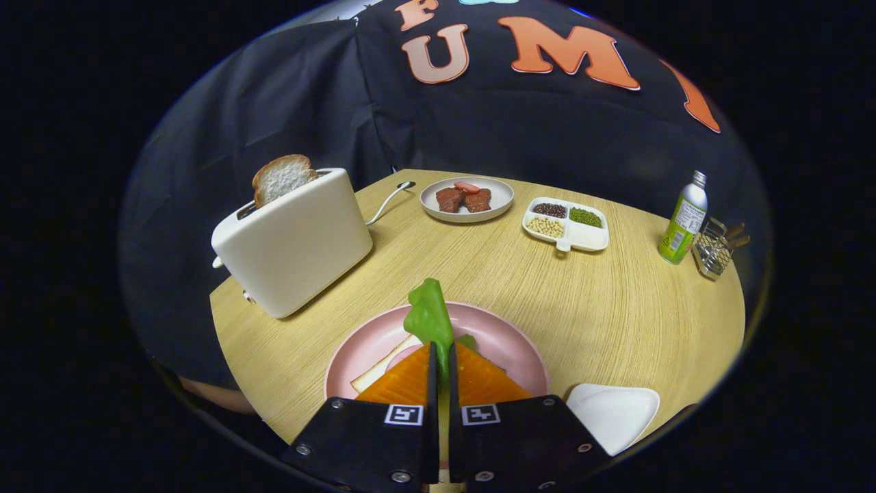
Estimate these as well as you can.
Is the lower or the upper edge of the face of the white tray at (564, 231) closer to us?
Lower
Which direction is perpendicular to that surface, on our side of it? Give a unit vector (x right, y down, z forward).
x=-0.17, y=-0.76, z=-0.62
